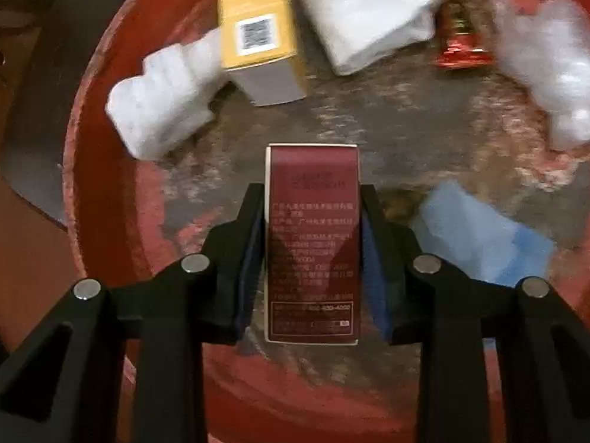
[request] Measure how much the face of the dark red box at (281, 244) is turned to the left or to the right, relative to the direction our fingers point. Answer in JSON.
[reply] {"direction": "right", "degrees": 1}
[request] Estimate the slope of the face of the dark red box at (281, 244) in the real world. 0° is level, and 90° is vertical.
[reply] 10°.
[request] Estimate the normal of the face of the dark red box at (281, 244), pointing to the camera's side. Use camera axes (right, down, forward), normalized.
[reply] [-0.01, -0.02, -1.00]
